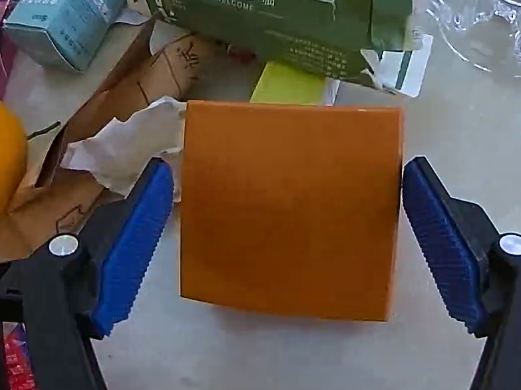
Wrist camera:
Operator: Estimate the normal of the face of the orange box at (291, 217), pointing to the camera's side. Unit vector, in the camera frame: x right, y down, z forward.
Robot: x=-0.26, y=0.15, z=-0.95
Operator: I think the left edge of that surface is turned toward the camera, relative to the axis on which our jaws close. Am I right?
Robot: No
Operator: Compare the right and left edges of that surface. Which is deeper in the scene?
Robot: Left
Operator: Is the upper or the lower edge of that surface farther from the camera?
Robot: Lower
